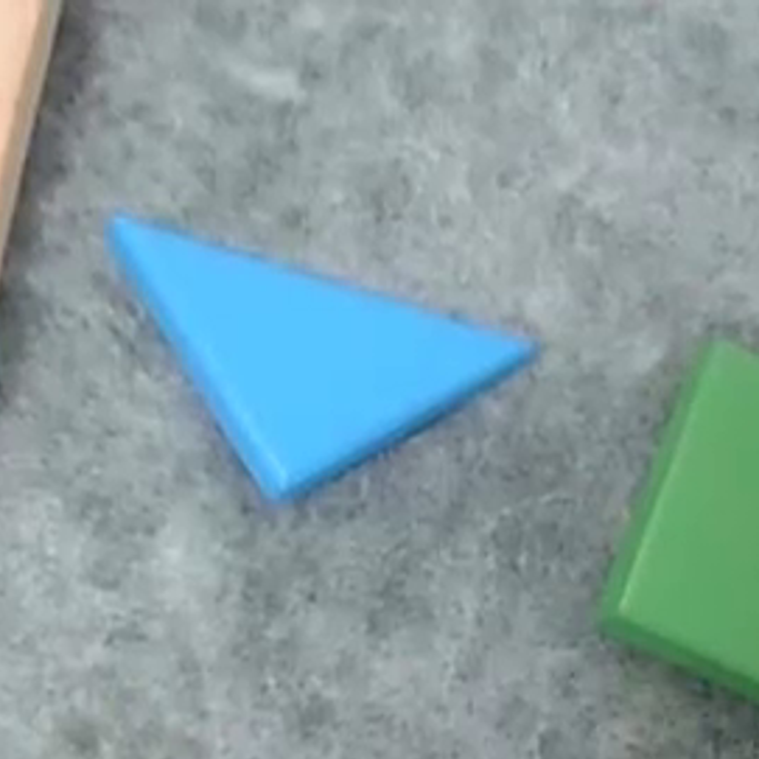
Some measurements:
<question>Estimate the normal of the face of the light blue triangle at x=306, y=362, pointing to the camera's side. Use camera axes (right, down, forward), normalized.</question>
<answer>(0.18, -0.34, -0.92)</answer>
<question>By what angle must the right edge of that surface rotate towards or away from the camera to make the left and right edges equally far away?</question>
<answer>turn it towards the camera by 8°</answer>
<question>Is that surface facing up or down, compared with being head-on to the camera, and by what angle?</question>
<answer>up by 21°</answer>
